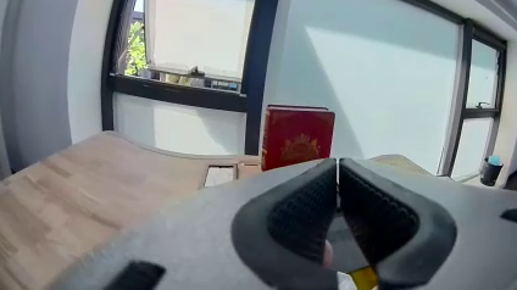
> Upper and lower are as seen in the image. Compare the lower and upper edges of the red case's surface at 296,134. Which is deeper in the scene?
lower
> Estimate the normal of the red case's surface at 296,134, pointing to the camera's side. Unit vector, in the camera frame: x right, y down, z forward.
x=0.03, y=0.43, z=-0.90
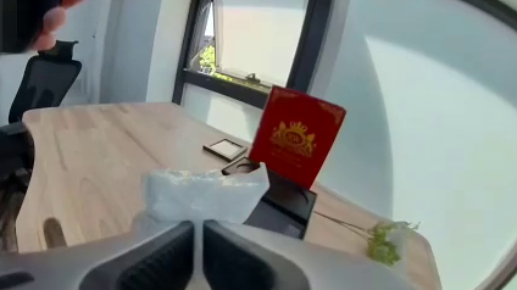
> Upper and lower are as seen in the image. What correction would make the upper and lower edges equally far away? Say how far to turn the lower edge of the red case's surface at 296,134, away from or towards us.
turn it towards us by 12 degrees
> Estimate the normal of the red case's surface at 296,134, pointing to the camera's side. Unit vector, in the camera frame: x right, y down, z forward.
x=-0.35, y=0.25, z=-0.90
